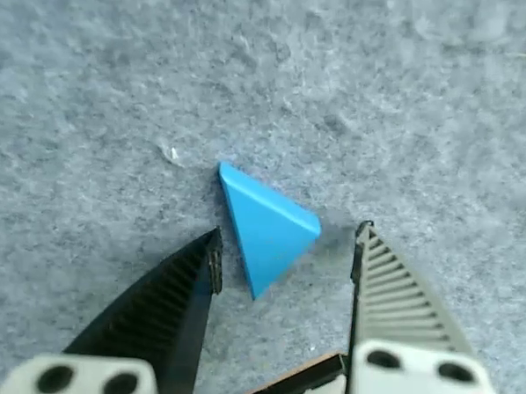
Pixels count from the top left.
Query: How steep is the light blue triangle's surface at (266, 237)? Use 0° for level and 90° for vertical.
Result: 3 degrees
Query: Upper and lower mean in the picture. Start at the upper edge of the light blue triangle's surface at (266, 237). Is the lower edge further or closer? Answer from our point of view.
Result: further
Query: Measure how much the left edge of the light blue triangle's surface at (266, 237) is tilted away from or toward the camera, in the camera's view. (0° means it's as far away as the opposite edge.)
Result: 4 degrees toward
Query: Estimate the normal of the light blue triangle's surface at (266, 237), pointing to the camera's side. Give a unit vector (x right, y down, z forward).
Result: [0.04, 0.53, -0.85]
